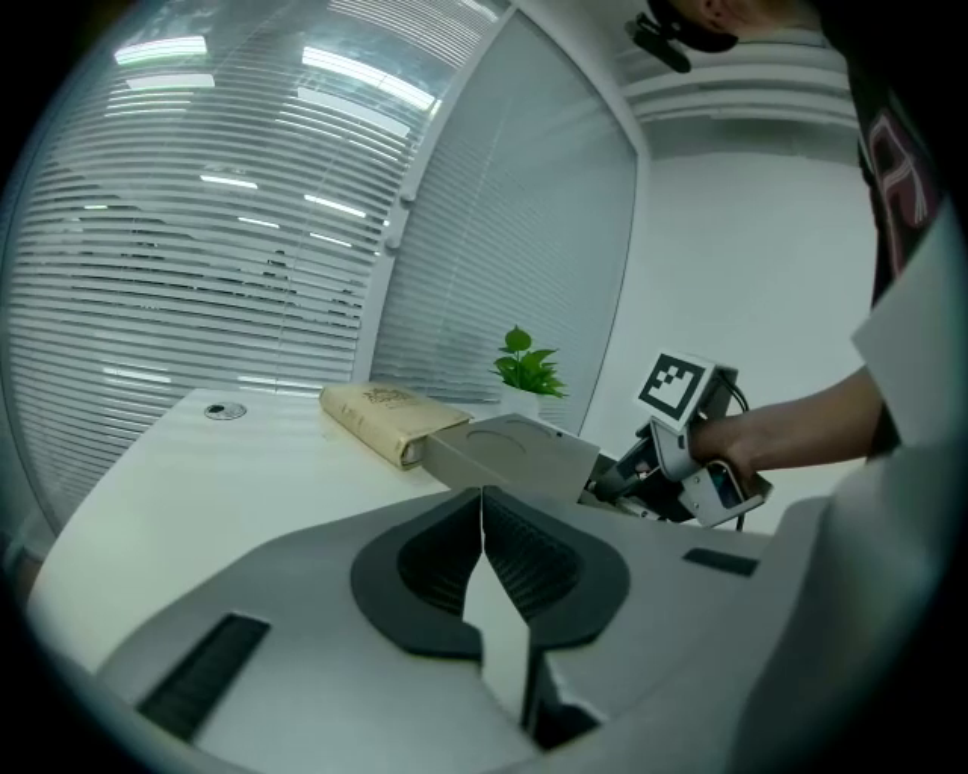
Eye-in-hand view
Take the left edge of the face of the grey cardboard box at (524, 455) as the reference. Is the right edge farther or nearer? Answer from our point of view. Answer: farther
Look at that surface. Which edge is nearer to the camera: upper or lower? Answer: lower
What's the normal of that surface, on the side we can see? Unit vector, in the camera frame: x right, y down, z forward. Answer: x=0.23, y=-0.96, z=-0.17
